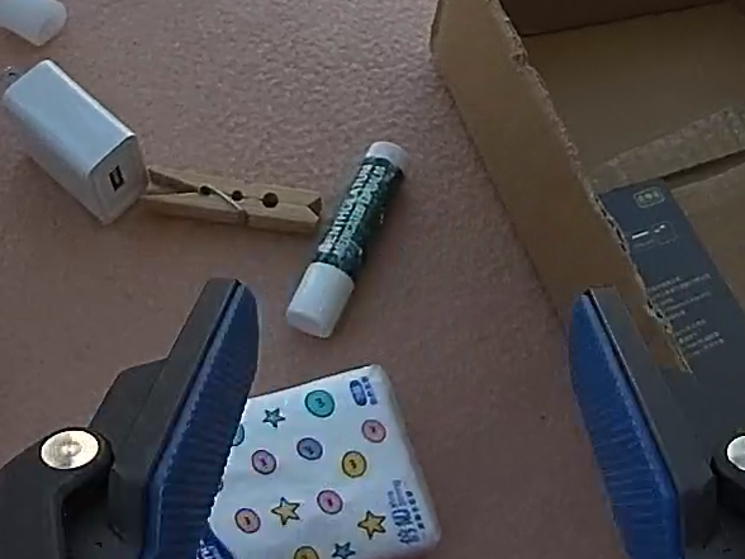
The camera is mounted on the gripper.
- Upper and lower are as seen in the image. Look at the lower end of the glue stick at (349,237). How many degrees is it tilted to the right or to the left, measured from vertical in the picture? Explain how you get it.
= Ends: lower (304,331); upper (393,143)
Result: left by 25 deg
